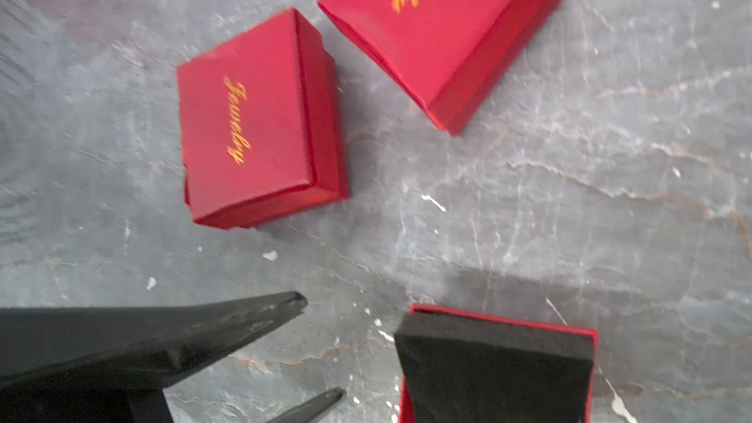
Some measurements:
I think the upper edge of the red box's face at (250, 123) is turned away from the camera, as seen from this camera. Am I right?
Yes
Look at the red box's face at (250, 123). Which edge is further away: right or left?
The left edge
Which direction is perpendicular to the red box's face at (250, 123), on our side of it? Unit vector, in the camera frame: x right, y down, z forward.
x=-0.55, y=-0.21, z=-0.81
